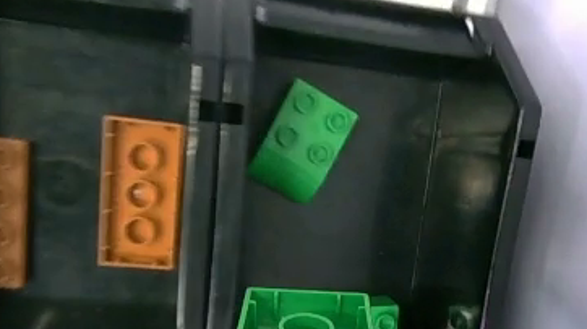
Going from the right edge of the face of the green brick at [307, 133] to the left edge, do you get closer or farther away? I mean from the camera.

closer

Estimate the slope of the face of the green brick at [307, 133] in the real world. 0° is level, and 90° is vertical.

4°

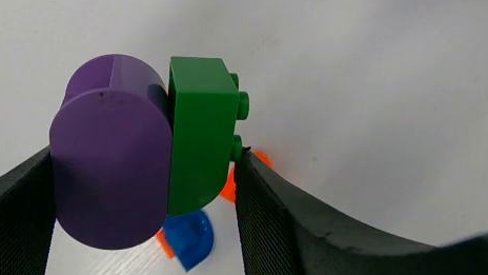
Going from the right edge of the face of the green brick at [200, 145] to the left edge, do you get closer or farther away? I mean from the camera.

closer

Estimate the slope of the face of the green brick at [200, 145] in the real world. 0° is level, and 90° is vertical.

37°

